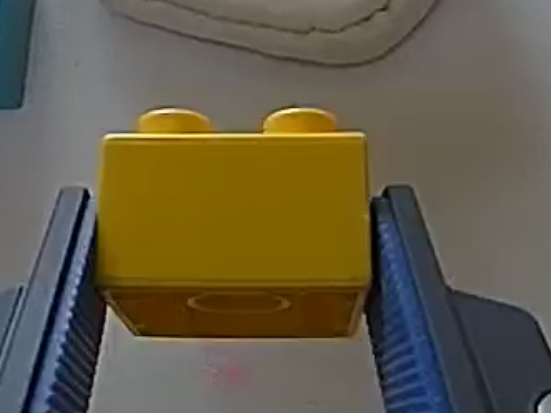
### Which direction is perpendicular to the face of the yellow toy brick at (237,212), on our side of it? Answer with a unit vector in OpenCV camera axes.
(-0.03, -0.26, -0.97)

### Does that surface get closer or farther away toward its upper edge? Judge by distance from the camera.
Farther away

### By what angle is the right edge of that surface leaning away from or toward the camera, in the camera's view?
4 degrees toward

